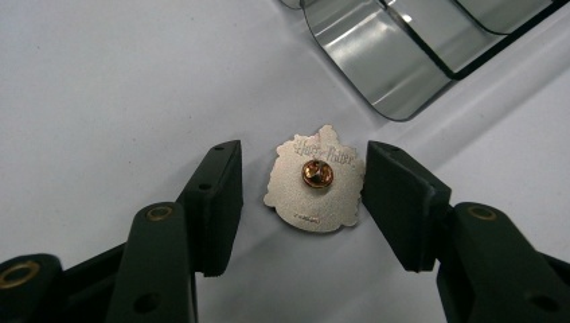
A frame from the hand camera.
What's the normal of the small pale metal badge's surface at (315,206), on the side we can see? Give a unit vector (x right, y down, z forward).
(0.01, -0.20, -0.98)
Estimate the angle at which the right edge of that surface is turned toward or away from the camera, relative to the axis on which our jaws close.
1 degree away
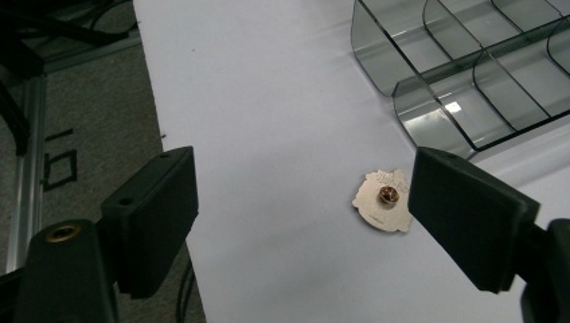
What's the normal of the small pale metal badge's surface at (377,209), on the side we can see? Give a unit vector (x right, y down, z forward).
(-0.02, -0.43, -0.90)
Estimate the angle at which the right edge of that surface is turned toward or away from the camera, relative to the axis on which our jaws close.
1 degree toward
